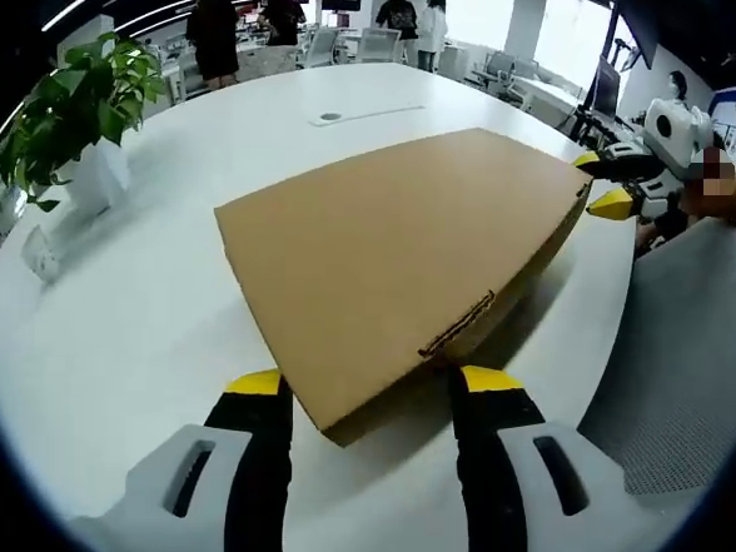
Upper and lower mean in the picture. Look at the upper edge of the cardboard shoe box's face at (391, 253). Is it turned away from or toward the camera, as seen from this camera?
Away from the camera.
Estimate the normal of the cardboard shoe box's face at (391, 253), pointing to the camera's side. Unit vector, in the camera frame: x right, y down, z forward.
(-0.02, -0.62, -0.78)
